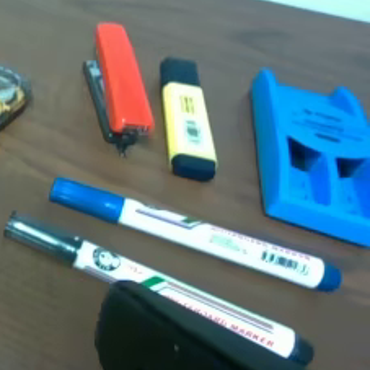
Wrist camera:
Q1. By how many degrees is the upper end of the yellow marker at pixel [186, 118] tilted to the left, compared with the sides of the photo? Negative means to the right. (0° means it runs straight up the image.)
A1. 9

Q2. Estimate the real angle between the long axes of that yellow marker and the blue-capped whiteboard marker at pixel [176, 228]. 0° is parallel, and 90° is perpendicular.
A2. 83°

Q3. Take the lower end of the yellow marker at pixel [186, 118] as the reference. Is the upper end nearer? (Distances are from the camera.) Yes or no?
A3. no

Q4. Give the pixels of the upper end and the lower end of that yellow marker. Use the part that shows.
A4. [176, 56] and [196, 181]

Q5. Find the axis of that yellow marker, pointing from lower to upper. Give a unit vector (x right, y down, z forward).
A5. [-0.07, -0.73, 0.68]

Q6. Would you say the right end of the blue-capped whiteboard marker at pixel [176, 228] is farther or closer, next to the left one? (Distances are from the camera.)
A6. farther

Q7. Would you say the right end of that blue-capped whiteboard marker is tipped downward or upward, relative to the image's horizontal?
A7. downward

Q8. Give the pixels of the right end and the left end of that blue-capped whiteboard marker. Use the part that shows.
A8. [341, 282] and [51, 187]

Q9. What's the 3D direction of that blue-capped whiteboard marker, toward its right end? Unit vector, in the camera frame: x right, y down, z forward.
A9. [0.92, 0.31, 0.23]

